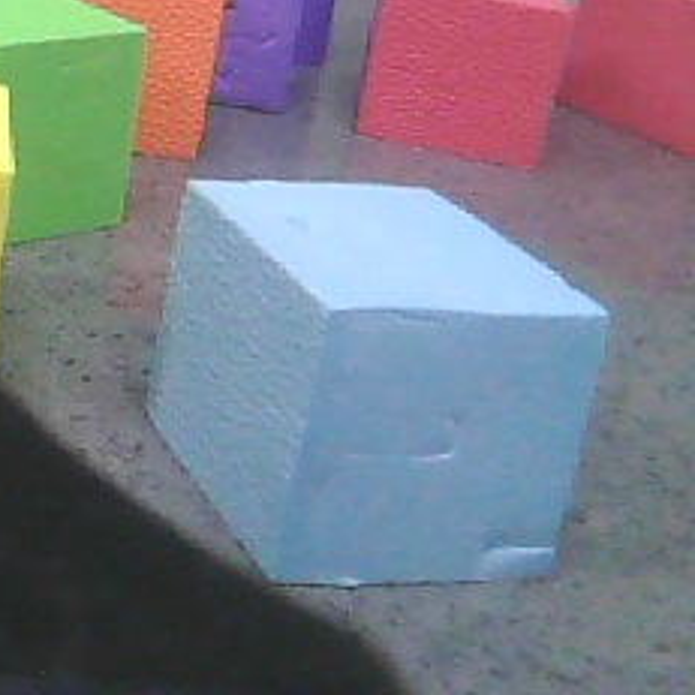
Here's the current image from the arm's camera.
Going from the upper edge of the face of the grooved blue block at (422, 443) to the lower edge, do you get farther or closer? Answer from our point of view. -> farther
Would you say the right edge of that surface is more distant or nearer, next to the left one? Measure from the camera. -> more distant
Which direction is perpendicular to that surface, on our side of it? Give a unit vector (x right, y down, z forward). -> x=0.48, y=0.46, z=-0.75
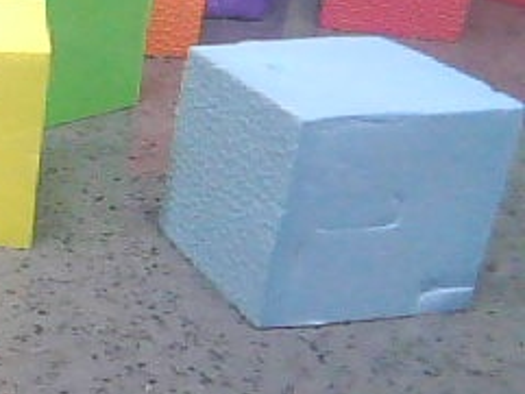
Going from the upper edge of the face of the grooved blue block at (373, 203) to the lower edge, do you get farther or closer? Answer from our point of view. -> farther
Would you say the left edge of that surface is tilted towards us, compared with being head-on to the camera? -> yes
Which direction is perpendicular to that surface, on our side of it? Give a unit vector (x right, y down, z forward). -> x=0.48, y=0.42, z=-0.77
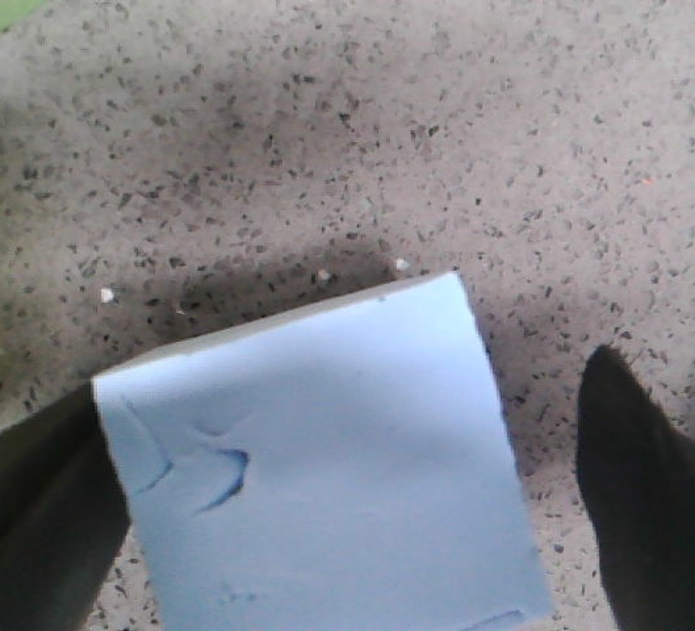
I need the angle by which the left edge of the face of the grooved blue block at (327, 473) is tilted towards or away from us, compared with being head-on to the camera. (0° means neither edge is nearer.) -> 4° towards
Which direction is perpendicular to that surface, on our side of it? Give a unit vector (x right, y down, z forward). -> x=0.10, y=0.02, z=-0.99
